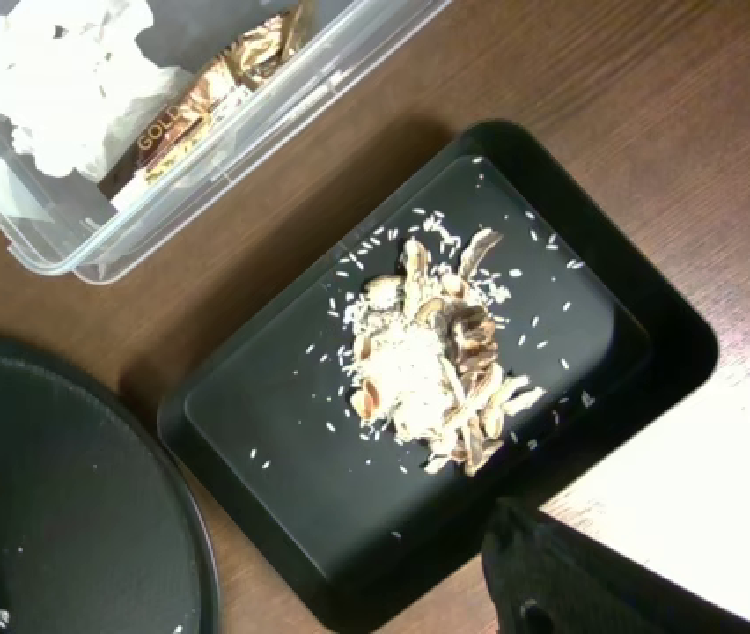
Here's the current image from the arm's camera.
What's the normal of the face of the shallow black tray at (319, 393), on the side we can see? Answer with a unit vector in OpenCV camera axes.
x=0.12, y=0.04, z=-0.99
